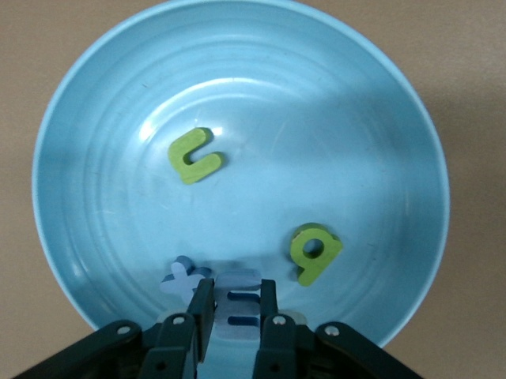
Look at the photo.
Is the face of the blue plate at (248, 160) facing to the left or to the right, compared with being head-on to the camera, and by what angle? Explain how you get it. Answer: Normal (right, down, forward): x=-0.10, y=0.25, z=-0.96
Result: left by 7°
